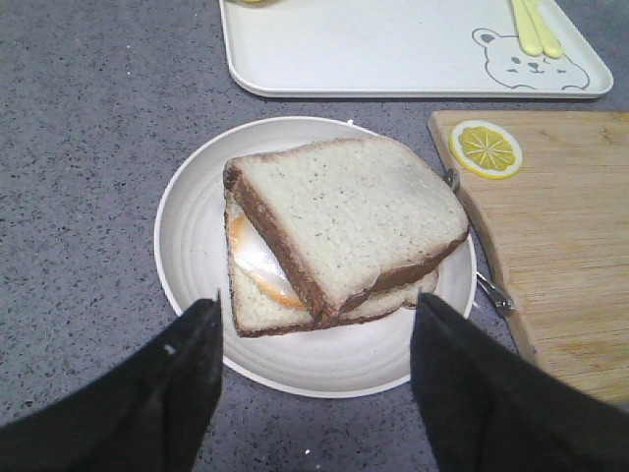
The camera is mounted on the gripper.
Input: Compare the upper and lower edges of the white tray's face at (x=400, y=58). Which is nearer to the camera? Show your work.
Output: Normal (right, down, forward): [0.17, -0.54, -0.82]
Result: Lower
